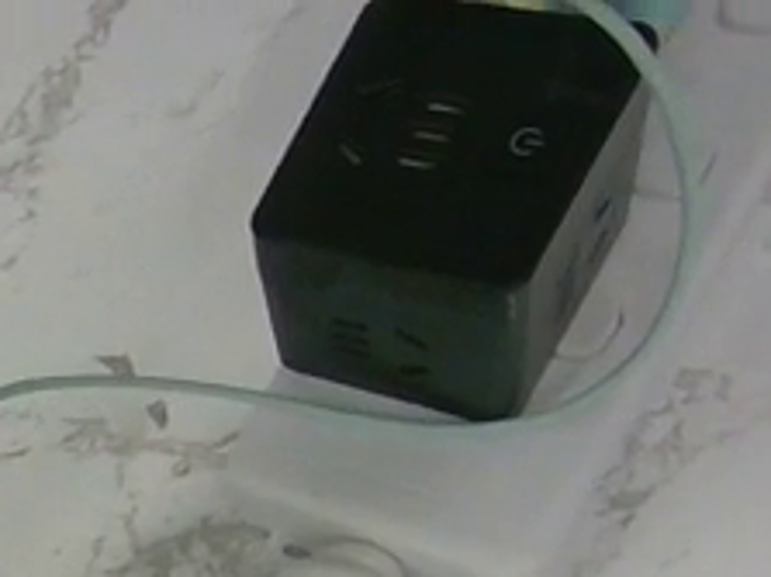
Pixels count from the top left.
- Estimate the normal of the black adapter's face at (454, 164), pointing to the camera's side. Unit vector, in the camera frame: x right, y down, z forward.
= x=-0.08, y=-0.48, z=-0.87
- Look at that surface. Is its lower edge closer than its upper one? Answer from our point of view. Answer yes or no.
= yes
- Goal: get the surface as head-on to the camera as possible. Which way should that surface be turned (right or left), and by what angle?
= turn it right by 4°
